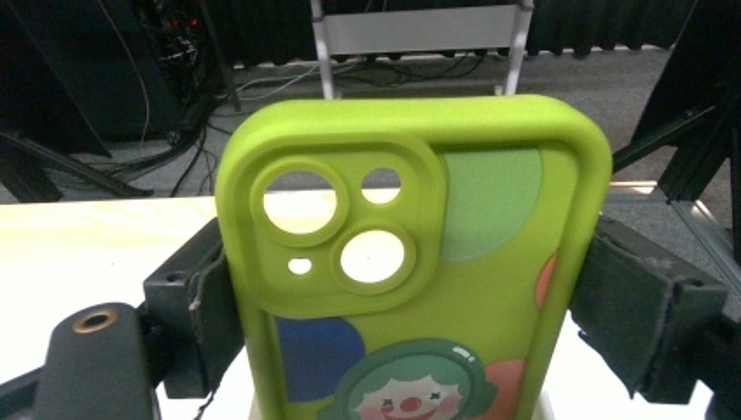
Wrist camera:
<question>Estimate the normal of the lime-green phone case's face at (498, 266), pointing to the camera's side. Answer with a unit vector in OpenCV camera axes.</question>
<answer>x=0.09, y=0.42, z=-0.90</answer>
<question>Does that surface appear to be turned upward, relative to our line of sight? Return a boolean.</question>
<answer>False</answer>
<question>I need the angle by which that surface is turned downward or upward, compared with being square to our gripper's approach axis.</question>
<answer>7° down.</answer>
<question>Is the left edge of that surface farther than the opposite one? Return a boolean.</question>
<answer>False</answer>
